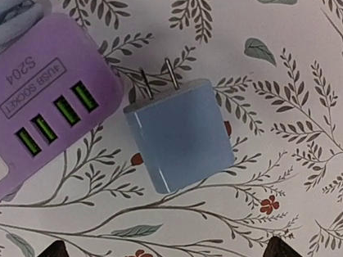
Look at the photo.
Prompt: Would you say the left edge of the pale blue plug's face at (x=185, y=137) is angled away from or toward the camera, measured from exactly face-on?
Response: Toward.

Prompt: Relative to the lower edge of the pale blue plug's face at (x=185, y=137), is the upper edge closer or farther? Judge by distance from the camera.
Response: Closer.

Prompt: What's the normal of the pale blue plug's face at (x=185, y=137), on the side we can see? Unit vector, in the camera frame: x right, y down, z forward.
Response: x=0.21, y=0.19, z=-0.96

